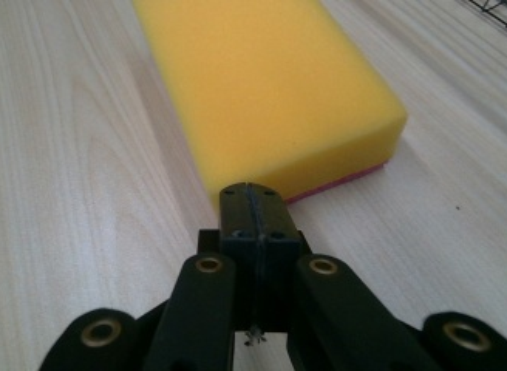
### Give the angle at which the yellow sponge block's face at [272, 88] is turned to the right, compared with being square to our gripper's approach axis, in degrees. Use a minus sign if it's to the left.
-14

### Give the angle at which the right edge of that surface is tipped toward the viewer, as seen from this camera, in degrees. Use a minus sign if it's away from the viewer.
2

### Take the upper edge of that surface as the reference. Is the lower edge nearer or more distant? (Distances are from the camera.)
Nearer

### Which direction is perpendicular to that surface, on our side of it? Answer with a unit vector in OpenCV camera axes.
x=-0.06, y=-0.40, z=-0.92

